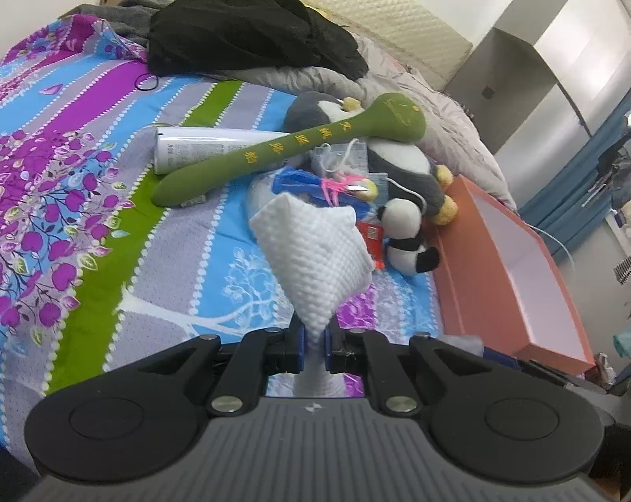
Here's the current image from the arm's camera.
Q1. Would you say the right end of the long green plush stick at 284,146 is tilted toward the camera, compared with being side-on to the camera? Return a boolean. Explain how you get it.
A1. Ends: right 422,110; left 151,199
Axis, left to right (right, down, forward): x=0.81, y=-0.43, z=0.40
Result: false

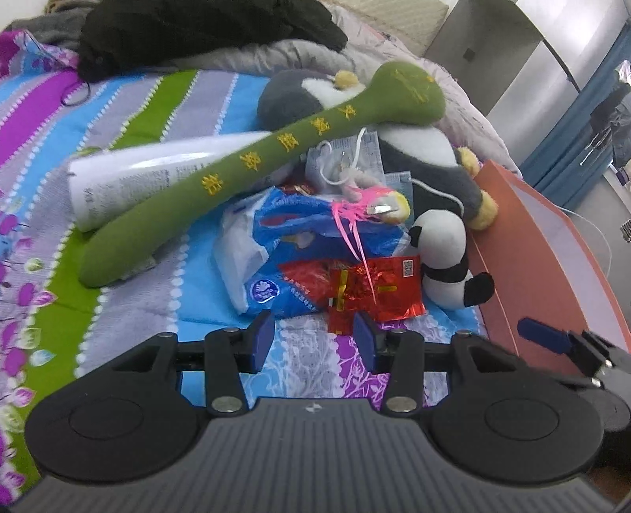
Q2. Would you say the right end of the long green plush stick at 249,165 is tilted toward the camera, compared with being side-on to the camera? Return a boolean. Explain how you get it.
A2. Ends: right 436,79; left 80,281
Axis, left to right (right, down, forward): x=0.73, y=-0.57, z=0.38
Result: false

